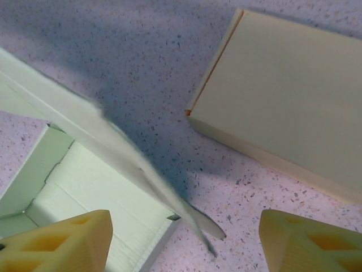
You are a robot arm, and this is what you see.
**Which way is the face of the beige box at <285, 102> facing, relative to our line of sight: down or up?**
Up.

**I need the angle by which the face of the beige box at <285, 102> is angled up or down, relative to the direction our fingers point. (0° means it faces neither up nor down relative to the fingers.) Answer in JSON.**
{"direction": "up", "degrees": 39}

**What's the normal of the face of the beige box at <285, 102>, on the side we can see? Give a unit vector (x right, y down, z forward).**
[-0.25, -0.22, -0.94]

